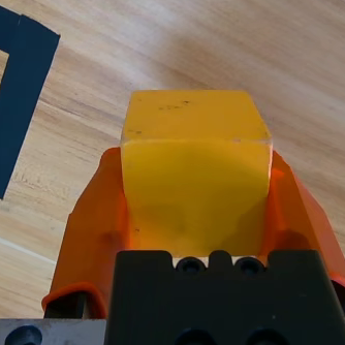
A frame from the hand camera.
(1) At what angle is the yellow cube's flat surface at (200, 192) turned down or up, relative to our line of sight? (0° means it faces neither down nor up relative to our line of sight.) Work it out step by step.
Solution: Normal (right, down, forward): x=-0.02, y=0.50, z=-0.87
Result: down by 33°
